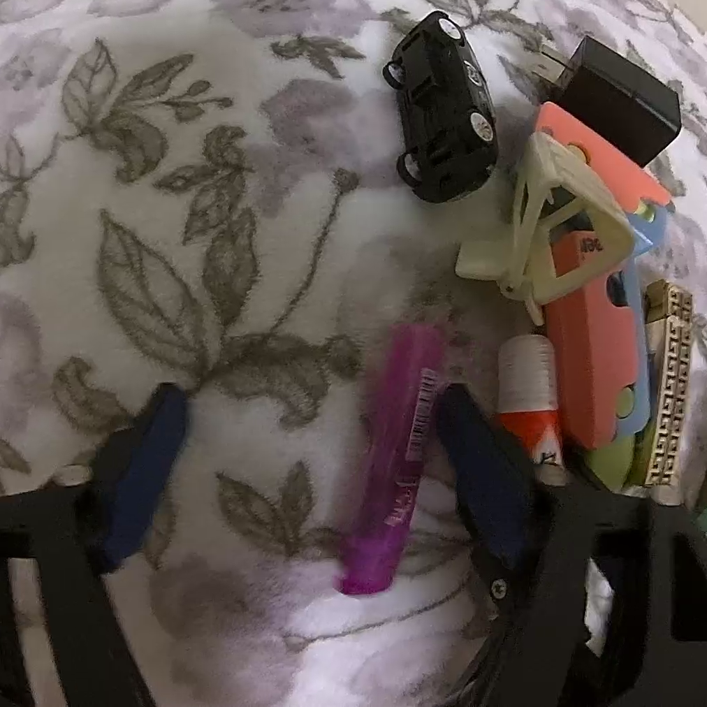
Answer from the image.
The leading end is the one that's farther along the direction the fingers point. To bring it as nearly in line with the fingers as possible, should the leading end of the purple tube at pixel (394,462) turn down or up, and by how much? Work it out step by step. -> Ends: upper (419,323); lower (361,597)
Axis, lower to upper (right, down, forward): x=0.19, y=-0.97, z=0.18
Fingers: x=-0.11, y=-0.43, z=0.90
Result: Turn it 55 degrees down
